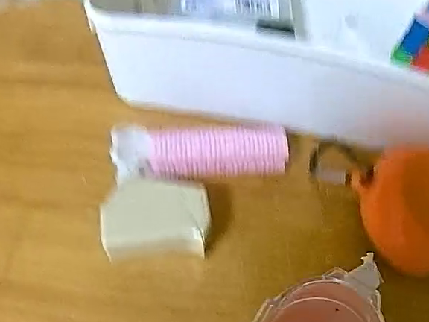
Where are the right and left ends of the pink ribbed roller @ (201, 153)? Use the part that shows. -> (289, 152) and (113, 157)
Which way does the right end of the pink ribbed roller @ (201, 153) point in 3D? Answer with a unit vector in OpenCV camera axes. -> (0.99, -0.02, 0.15)
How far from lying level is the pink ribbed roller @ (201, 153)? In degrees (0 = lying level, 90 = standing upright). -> 4°
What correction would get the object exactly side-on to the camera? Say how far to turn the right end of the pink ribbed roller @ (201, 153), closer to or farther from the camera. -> Turn it 7° closer to the camera
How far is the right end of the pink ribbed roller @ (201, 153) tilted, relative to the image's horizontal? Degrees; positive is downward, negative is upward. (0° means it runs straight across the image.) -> -2
